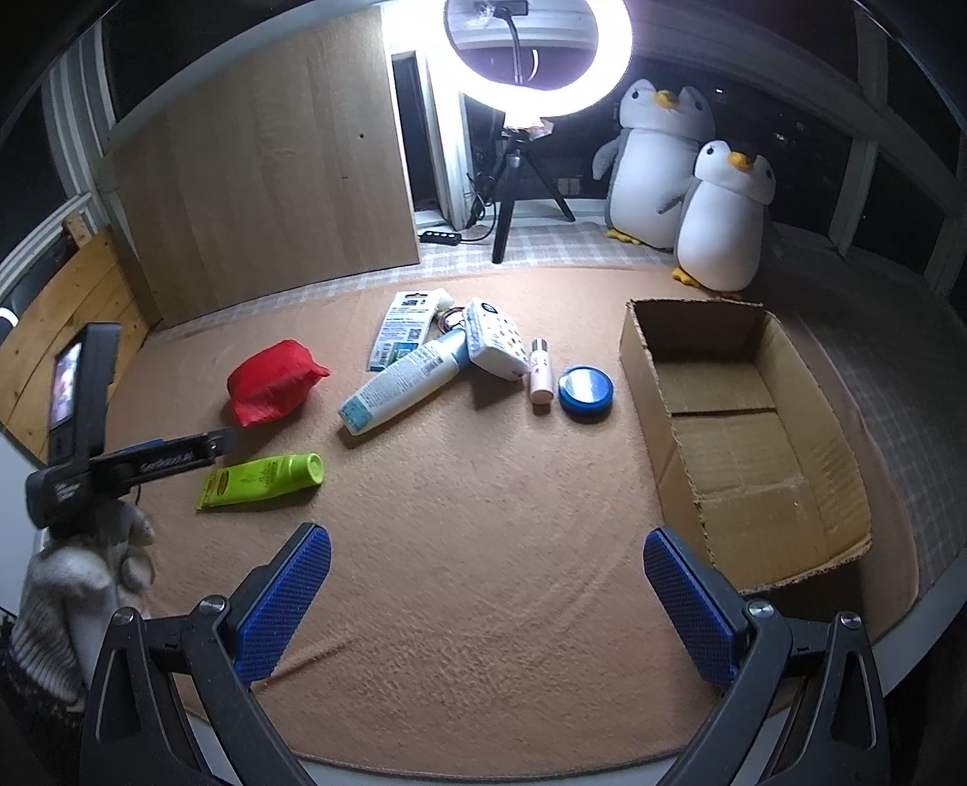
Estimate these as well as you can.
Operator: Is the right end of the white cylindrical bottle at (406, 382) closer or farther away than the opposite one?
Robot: farther away
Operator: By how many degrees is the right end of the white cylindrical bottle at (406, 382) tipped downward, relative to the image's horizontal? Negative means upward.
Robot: -34
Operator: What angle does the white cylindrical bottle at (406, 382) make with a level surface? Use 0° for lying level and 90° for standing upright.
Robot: 2 degrees
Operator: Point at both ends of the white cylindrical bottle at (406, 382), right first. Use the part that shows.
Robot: (470, 340) and (343, 426)
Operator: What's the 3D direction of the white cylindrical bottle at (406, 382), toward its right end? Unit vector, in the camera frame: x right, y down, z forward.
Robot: (0.78, -0.55, 0.31)
